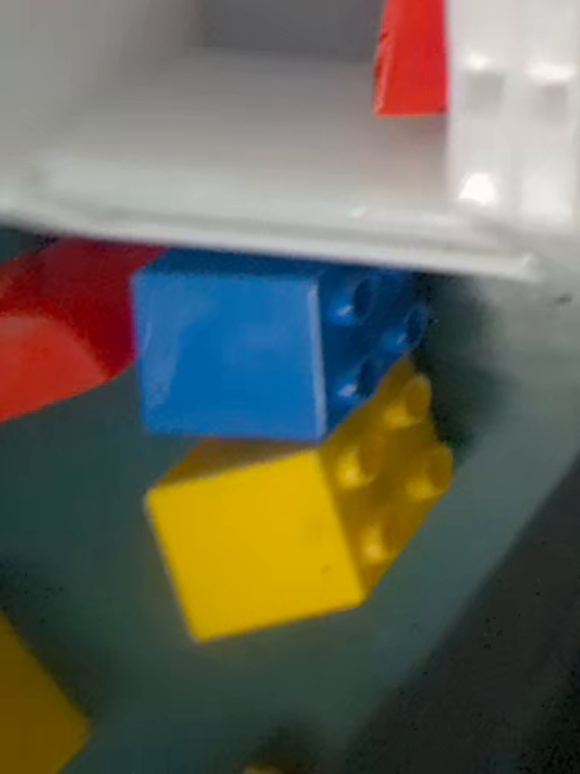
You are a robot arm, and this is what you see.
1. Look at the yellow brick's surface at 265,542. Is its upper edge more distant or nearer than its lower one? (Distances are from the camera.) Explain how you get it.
Normal (right, down, forward): [-0.52, 0.50, -0.69]
Result: Nearer.
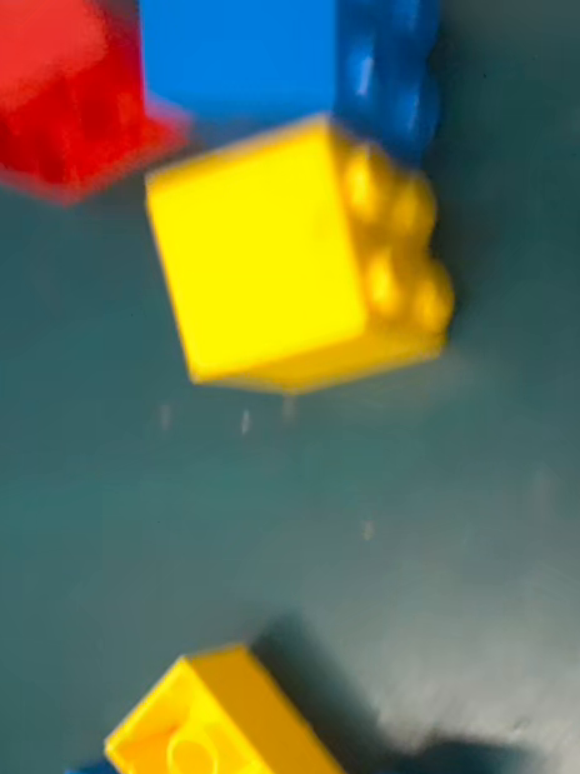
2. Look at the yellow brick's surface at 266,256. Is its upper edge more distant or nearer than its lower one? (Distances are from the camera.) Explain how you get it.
Normal (right, down, forward): [-0.56, -0.07, -0.82]
Result: More distant.
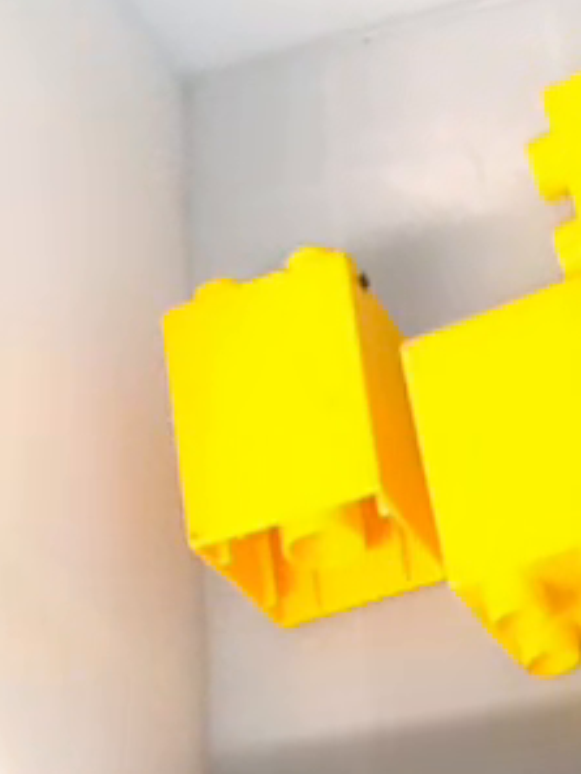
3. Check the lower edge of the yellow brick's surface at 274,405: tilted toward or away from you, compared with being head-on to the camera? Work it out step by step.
Normal (right, down, forward): [-0.42, -0.46, -0.78]
Result: Toward me.
